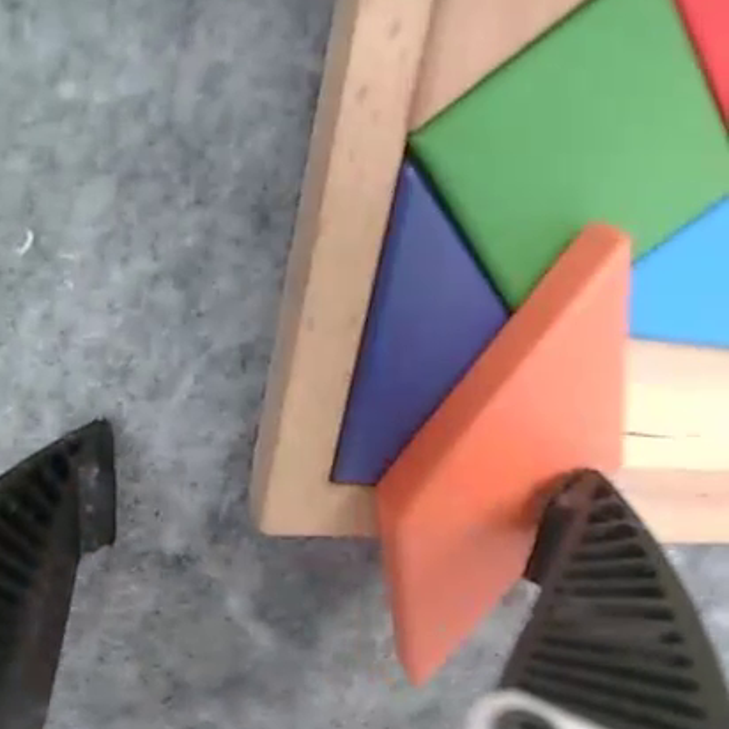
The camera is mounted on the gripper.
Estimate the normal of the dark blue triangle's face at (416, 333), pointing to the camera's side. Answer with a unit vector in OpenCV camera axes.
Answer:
[0.34, 0.38, -0.86]
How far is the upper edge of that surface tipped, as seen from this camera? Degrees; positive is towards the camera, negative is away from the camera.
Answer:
22
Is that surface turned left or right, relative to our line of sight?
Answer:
Right
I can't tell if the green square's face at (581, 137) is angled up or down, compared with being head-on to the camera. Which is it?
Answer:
Down
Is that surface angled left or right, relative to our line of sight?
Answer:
Right
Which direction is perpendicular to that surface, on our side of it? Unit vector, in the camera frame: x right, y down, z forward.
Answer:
[0.34, 0.40, -0.85]
